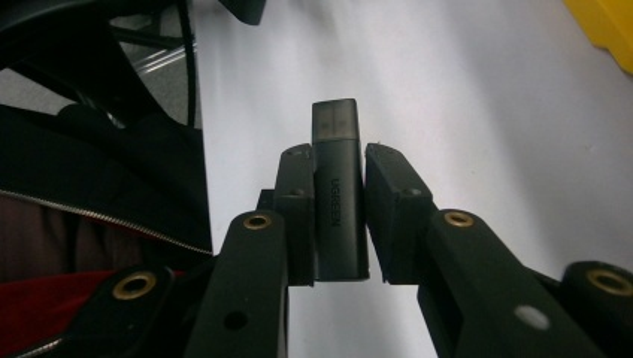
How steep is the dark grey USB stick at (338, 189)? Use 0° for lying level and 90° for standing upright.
3°

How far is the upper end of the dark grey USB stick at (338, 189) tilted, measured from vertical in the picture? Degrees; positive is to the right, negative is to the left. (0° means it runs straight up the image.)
-4

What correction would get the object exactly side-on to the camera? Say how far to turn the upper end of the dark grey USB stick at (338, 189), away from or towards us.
turn it towards us by 16°

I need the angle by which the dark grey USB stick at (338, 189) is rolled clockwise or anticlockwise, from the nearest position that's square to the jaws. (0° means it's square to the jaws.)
anticlockwise by 4°

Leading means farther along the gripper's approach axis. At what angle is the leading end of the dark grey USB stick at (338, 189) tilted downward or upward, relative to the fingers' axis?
up by 55°

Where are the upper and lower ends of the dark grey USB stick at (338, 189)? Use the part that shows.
(331, 100) and (344, 280)

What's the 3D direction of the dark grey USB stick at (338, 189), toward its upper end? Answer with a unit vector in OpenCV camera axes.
(-0.05, -0.96, 0.29)

